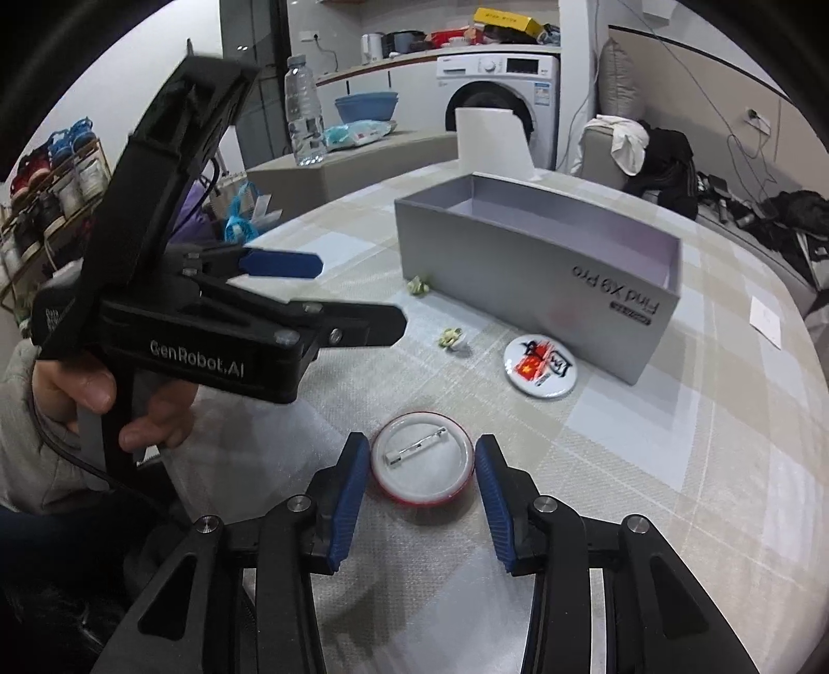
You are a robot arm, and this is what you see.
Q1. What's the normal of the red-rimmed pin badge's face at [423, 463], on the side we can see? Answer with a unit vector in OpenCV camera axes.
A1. [-0.03, -0.65, -0.76]

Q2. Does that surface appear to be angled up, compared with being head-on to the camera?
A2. yep

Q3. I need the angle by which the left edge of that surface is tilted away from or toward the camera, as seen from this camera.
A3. away by 1°

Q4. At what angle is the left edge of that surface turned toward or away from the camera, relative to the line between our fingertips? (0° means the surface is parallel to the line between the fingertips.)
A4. away by 1°

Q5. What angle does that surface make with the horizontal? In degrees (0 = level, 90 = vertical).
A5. 8°

